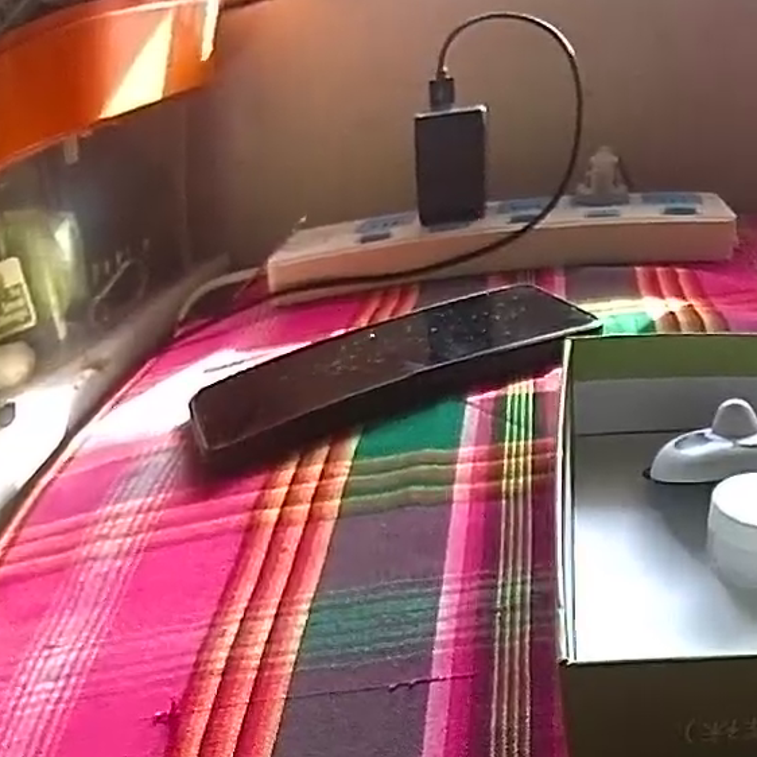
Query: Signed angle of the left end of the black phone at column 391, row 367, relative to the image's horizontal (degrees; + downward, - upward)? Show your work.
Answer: Ends: left column 191, row 443; right column 598, row 312
Result: 18
